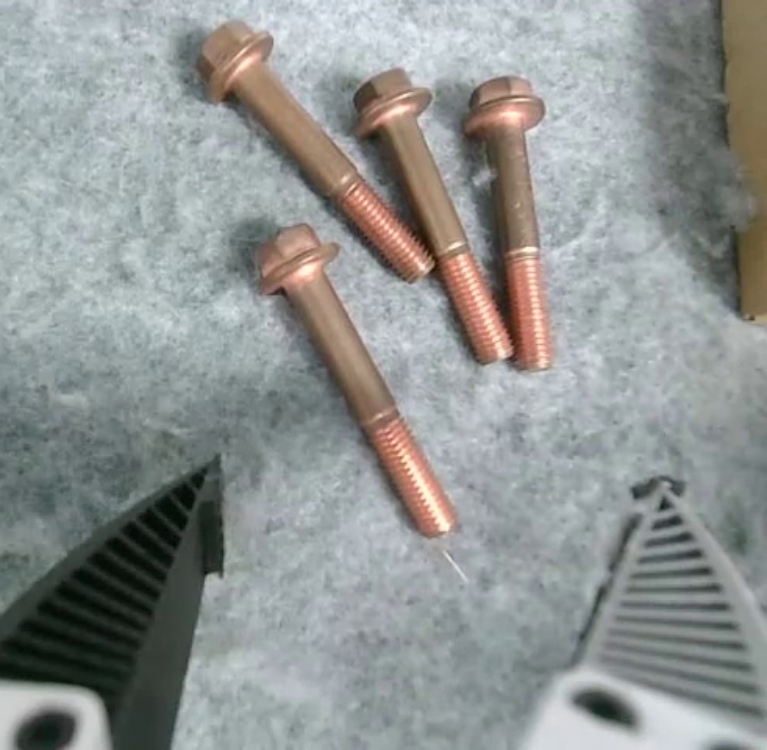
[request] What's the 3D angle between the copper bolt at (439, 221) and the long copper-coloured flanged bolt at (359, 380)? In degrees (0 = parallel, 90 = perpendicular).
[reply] 7°.
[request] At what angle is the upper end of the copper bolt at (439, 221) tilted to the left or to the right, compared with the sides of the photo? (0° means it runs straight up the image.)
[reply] 23° left.
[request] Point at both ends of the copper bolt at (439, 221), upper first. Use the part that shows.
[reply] (377, 75) and (498, 361)
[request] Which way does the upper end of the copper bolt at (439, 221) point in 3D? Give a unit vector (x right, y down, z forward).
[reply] [-0.37, -0.93, 0.04]
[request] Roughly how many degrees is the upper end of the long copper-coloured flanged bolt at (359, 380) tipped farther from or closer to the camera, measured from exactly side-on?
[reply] 1° closer.
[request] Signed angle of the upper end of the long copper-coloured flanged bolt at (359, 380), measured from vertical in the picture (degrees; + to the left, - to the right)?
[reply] 28
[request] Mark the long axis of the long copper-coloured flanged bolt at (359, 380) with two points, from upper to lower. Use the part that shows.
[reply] (279, 231) and (442, 533)
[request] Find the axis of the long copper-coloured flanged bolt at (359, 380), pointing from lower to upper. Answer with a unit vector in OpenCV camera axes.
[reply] [-0.47, -0.88, -0.02]
